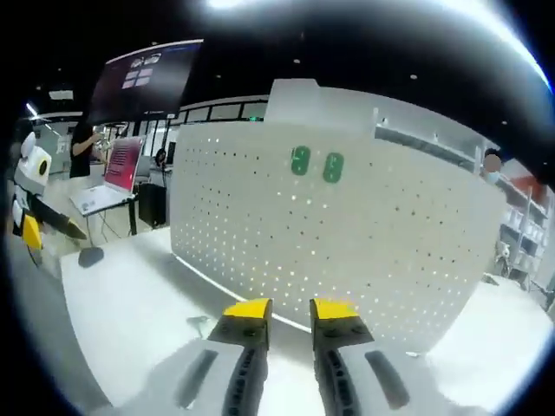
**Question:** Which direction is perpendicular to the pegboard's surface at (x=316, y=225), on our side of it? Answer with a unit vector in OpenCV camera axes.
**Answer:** x=-0.44, y=0.13, z=-0.89

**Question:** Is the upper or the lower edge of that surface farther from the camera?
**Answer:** The lower edge

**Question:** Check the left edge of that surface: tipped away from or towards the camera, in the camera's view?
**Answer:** Away from the camera

